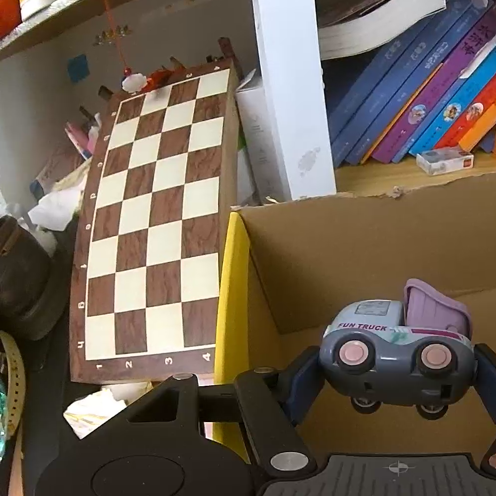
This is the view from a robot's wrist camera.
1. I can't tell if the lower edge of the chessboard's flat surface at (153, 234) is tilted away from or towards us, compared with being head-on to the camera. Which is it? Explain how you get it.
Normal (right, down, forward): (-0.29, -0.36, -0.89)
Result: Towards.
